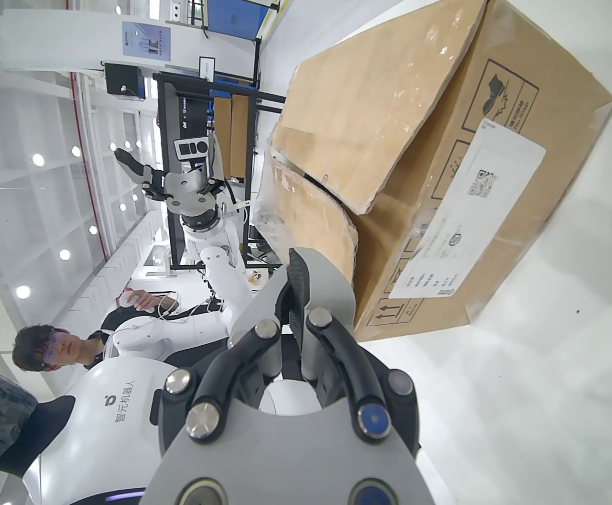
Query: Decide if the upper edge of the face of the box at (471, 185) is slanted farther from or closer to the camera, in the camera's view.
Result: closer to the camera
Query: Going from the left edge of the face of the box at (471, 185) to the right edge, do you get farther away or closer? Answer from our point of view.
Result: farther away
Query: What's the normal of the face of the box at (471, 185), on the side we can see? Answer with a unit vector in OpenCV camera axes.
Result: [0.27, 0.57, -0.78]
